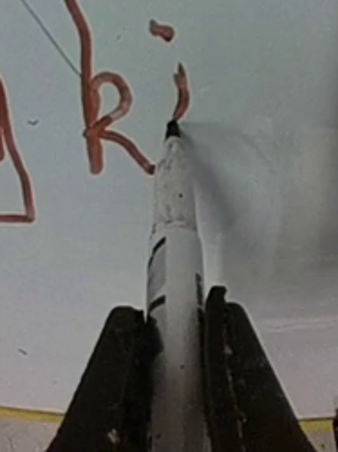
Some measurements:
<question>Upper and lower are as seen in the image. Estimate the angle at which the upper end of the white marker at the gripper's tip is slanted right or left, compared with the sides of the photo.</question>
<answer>left by 1°</answer>
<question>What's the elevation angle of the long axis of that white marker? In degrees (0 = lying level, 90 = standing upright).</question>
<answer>34°</answer>
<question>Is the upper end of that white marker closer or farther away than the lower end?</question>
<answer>farther away</answer>
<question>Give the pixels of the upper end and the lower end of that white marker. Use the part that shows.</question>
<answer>(172,122) and (180,451)</answer>
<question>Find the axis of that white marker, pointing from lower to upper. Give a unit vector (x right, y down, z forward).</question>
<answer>x=0.00, y=-0.55, z=0.83</answer>
